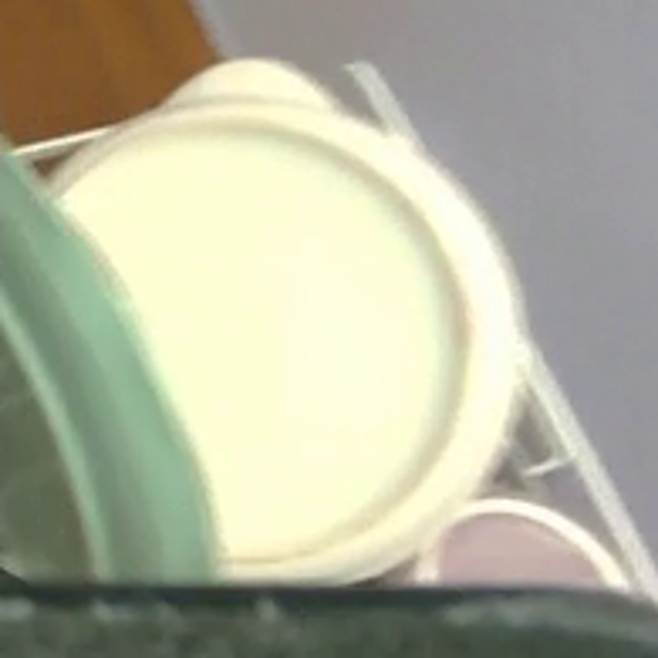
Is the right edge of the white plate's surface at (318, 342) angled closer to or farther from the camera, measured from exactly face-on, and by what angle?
4° closer to the camera
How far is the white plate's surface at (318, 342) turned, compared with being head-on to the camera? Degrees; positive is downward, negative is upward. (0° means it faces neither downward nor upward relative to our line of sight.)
-8
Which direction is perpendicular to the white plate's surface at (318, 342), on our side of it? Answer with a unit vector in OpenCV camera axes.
x=-0.07, y=-0.15, z=-0.99
